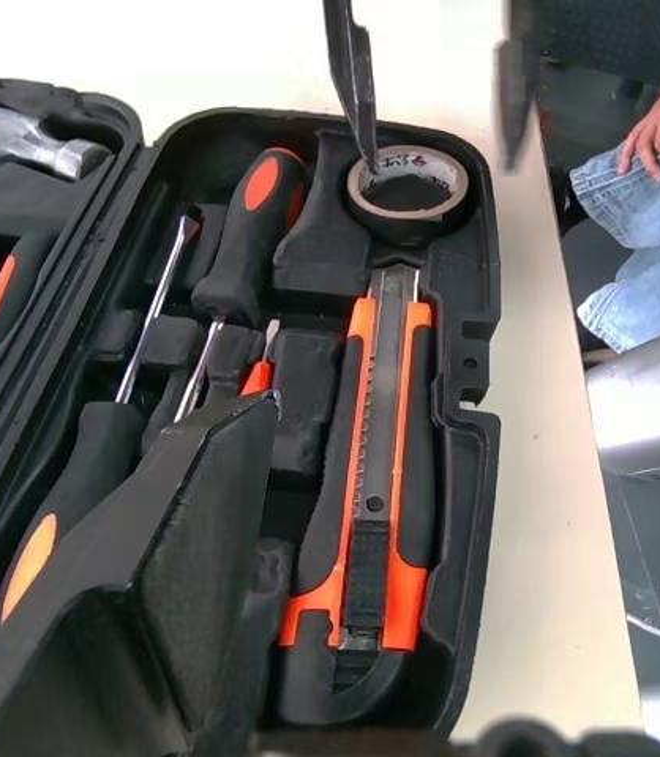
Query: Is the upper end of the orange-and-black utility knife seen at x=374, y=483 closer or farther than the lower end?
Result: Farther.
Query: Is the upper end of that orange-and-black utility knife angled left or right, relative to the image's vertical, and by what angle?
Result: 7° right.
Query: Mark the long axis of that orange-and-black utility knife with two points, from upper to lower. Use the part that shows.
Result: x=403, y=264 and x=343, y=728
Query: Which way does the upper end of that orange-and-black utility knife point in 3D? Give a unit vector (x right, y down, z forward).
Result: (0.16, -0.84, 0.52)
